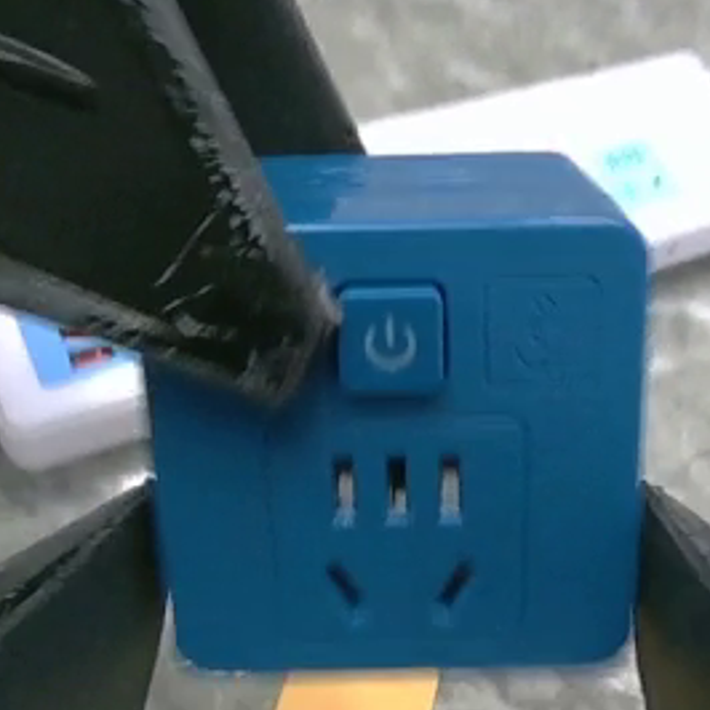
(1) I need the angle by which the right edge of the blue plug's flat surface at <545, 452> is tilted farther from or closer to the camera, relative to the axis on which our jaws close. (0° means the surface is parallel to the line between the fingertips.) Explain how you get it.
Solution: Normal (right, down, forward): (-0.03, 0.29, -0.96)
Line between the fingertips: (1.00, 0.00, -0.08)
Result: 3 degrees farther
